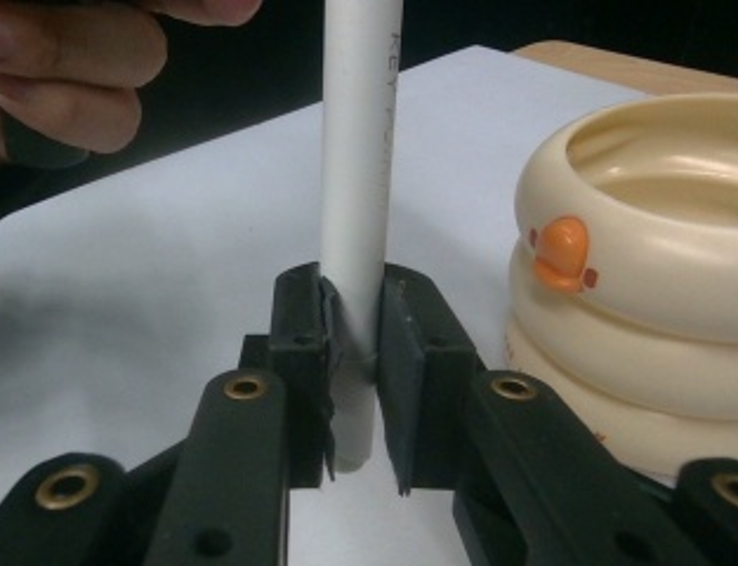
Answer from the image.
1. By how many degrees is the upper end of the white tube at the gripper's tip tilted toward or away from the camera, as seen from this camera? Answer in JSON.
{"direction": "toward", "degrees": 22}
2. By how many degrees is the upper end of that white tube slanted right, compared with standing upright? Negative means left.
10
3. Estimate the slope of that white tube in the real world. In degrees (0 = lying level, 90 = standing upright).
70°
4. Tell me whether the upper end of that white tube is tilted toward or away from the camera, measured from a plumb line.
away
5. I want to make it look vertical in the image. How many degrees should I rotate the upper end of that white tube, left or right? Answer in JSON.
{"turn": "left", "degrees": 1}
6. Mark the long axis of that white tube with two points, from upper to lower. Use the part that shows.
<360, 0> and <355, 471>
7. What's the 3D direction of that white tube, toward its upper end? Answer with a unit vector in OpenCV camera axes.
x=0.02, y=-0.93, z=-0.38
